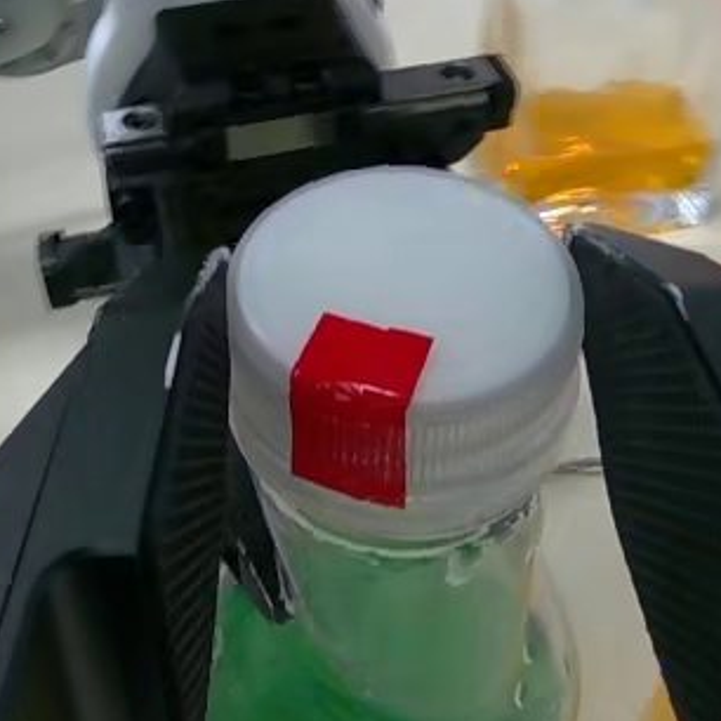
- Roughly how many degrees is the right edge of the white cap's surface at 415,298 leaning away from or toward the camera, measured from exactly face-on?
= 5 degrees away from the camera
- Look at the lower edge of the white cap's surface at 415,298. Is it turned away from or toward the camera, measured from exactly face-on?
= toward the camera
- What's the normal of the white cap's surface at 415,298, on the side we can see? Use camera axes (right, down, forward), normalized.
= x=0.02, y=-0.68, z=-0.73
